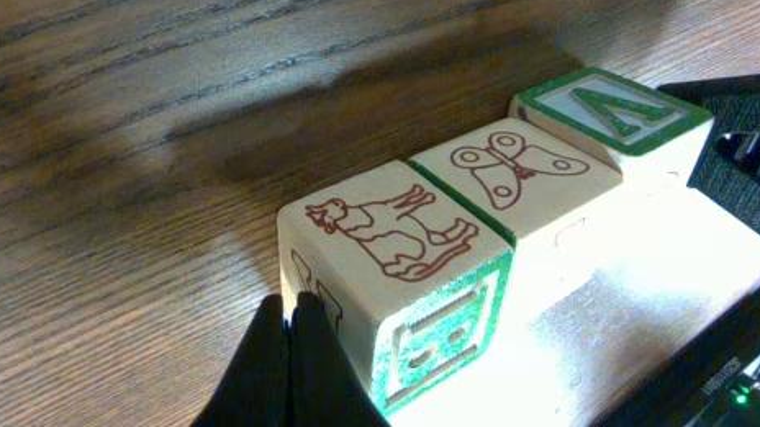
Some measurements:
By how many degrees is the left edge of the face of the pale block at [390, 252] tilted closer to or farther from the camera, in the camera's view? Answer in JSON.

{"direction": "closer", "degrees": 5}

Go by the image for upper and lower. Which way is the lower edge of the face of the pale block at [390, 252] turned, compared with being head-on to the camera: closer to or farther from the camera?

closer

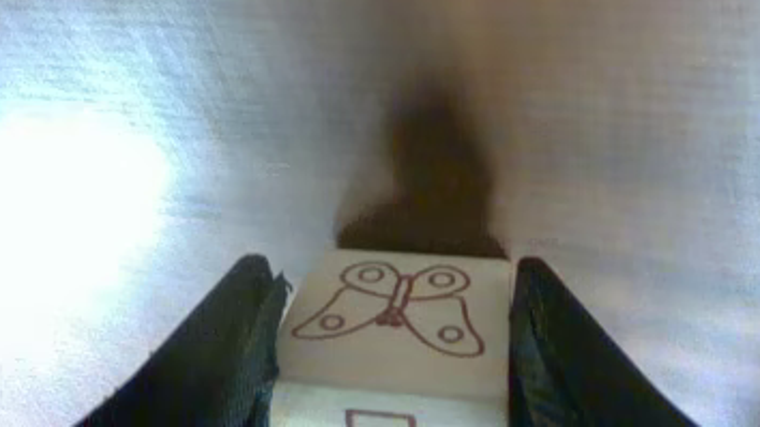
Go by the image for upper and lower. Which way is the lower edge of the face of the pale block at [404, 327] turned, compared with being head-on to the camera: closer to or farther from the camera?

closer

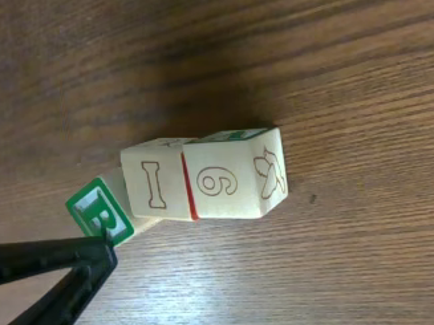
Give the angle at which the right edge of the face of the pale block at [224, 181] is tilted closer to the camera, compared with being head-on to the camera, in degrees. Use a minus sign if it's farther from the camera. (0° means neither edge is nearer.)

31

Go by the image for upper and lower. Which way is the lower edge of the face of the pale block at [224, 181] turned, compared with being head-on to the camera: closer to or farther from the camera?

farther

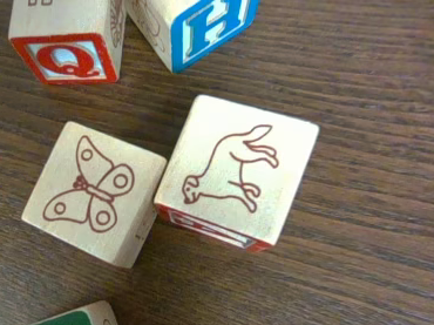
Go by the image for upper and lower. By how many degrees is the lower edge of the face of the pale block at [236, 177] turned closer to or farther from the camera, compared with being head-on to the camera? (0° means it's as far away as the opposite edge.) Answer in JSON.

{"direction": "closer", "degrees": 13}

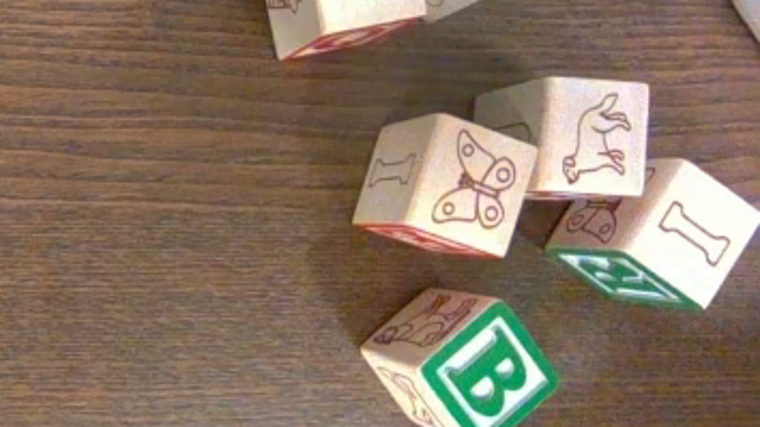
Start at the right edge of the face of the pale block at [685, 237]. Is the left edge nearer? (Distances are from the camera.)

yes

